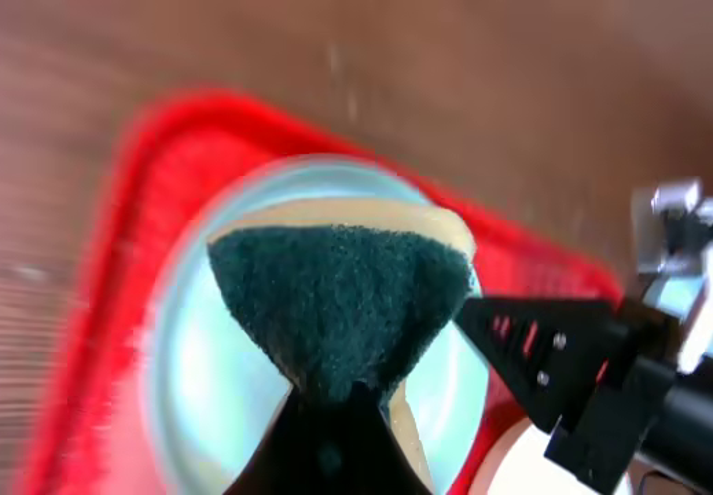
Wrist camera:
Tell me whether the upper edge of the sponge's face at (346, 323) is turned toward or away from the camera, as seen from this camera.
Toward
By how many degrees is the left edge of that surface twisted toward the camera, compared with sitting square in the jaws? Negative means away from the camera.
4
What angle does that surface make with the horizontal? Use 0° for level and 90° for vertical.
33 degrees
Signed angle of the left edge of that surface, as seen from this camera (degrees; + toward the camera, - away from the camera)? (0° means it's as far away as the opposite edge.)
6
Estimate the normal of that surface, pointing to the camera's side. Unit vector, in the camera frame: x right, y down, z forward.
[0.13, 0.16, -0.98]
